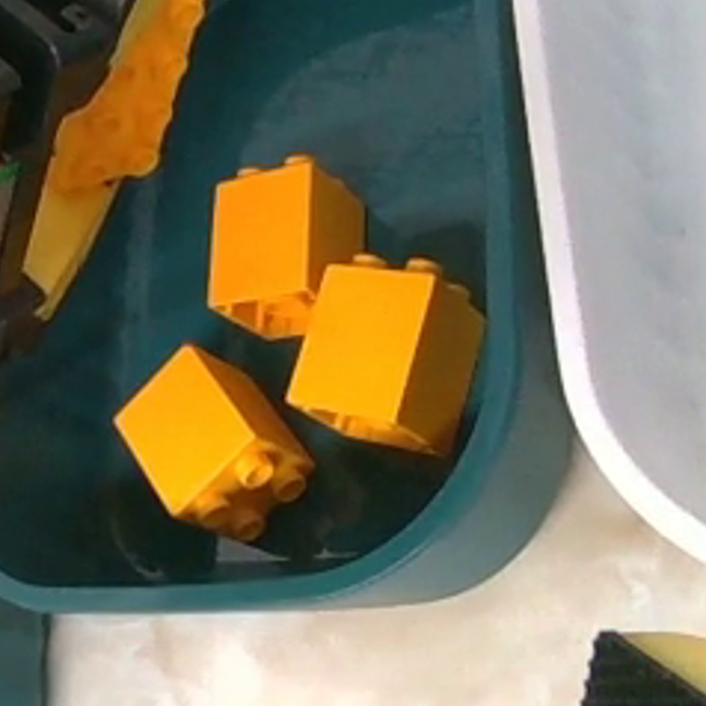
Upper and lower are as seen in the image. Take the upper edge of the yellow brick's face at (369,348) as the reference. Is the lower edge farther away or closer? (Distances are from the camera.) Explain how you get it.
Normal (right, down, forward): x=-0.47, y=-0.27, z=-0.84
Result: Closer
